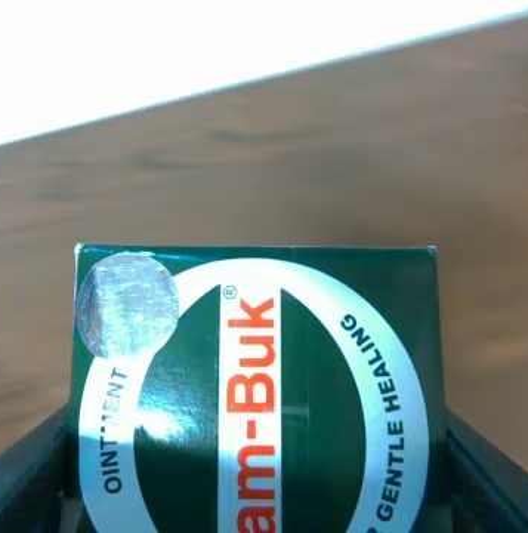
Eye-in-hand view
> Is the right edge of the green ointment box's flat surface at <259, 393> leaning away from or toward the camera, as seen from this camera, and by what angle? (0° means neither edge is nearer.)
2° away from the camera
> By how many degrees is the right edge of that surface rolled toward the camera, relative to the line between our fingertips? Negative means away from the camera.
-2
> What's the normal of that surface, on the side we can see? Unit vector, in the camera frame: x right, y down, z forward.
(0.04, -0.20, -0.98)
